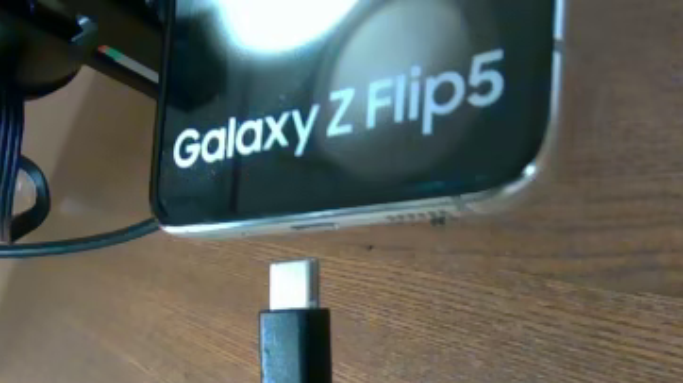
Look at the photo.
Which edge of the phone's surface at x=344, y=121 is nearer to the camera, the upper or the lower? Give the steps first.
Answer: Normal (right, down, forward): [-0.53, -0.26, -0.81]
Result: the lower edge
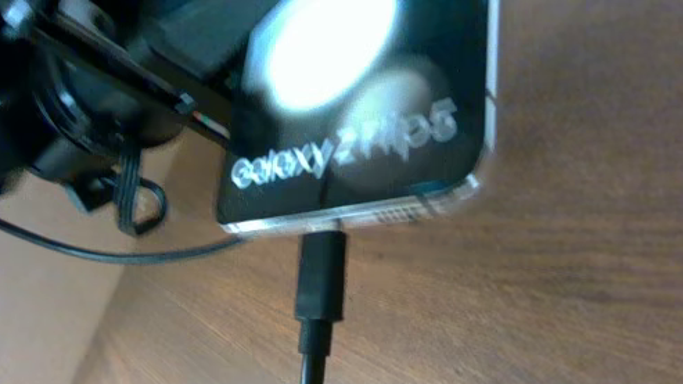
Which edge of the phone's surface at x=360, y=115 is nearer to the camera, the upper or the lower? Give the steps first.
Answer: Normal (right, down, forward): [-0.57, -0.34, -0.75]
Result: the lower edge
